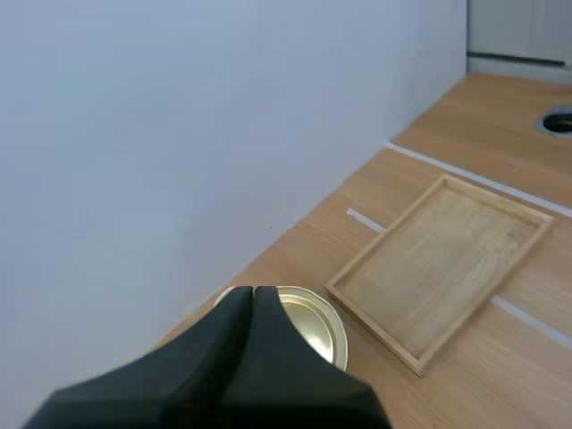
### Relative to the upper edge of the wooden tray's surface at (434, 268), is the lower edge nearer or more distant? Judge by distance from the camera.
nearer

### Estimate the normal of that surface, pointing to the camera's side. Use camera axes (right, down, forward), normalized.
[-0.36, -0.66, -0.65]

